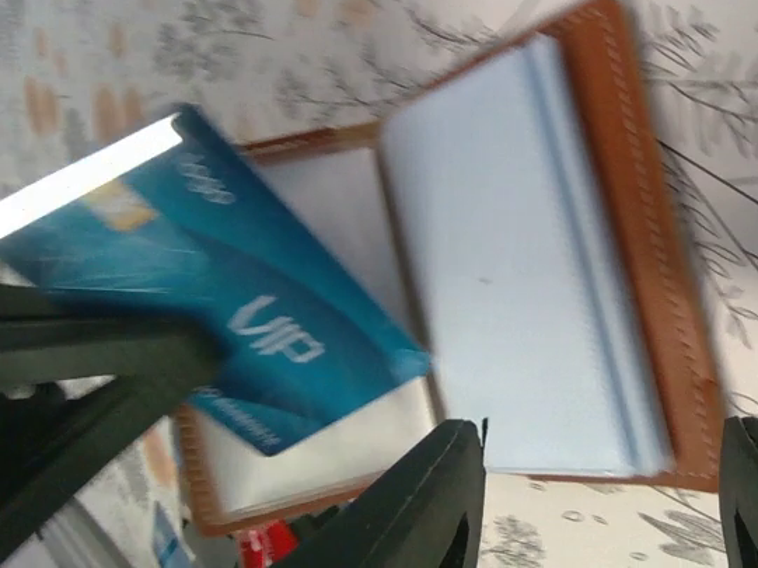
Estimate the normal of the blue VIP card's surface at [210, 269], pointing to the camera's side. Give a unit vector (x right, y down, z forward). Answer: (-0.07, 0.49, -0.87)
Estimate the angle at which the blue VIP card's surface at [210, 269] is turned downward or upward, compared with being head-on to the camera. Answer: 29° down
